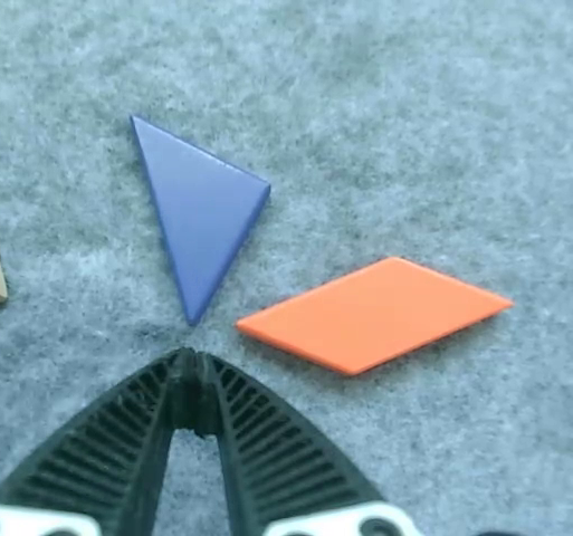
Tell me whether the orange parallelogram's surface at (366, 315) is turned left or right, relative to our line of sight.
Right.

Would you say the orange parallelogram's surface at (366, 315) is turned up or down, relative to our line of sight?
Up.

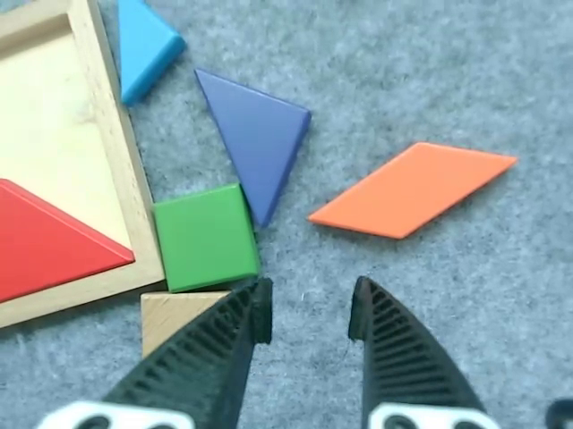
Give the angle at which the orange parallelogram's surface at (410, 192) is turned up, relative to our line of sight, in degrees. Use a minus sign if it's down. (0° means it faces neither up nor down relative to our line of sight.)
4

